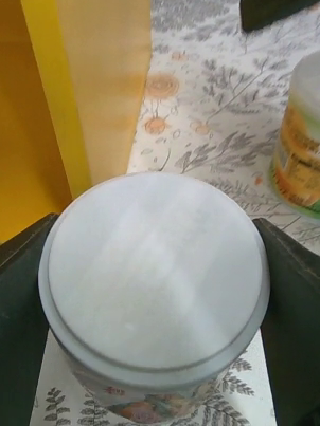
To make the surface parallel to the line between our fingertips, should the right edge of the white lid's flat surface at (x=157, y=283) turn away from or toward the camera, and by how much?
turn it toward the camera by 1°
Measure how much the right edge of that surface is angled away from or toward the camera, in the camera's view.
away by 1°
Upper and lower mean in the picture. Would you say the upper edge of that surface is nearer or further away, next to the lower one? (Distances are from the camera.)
further away
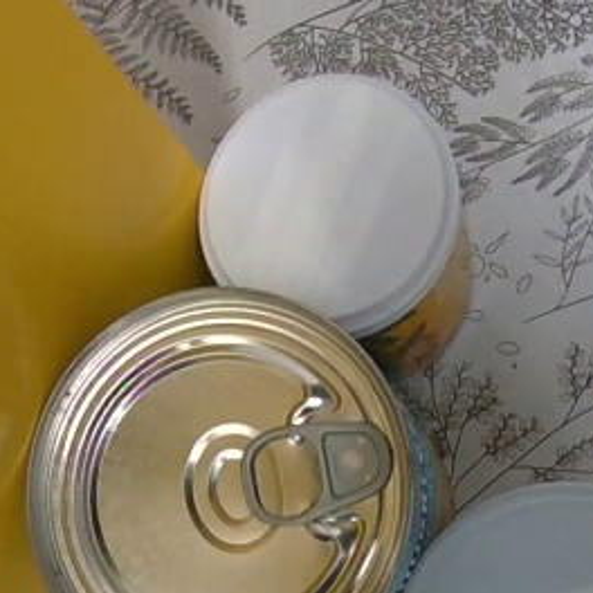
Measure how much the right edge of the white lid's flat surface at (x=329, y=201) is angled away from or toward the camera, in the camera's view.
toward by 12°
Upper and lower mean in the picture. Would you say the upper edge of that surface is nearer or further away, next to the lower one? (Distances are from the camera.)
further away
